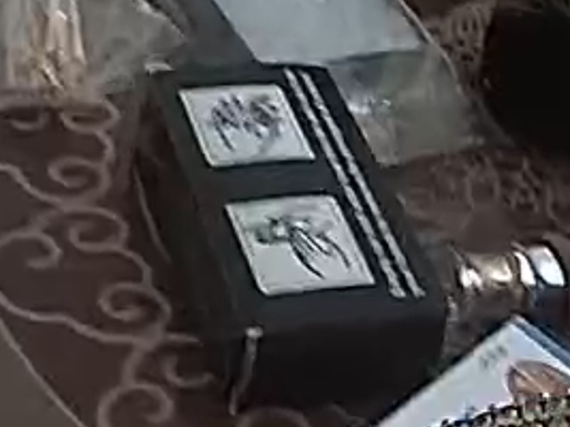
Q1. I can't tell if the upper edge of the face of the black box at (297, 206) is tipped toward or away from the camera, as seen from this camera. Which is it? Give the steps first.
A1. Normal (right, down, forward): x=0.21, y=-0.70, z=-0.68
Result: Away from the camera

